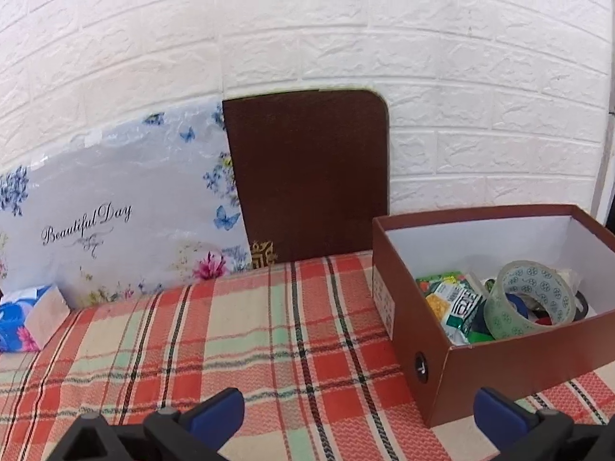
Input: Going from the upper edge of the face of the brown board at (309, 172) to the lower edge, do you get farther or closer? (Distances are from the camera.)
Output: farther
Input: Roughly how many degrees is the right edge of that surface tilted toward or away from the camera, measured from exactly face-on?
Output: away by 7 deg
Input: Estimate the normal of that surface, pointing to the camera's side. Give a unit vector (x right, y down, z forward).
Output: x=0.12, y=0.36, z=-0.93
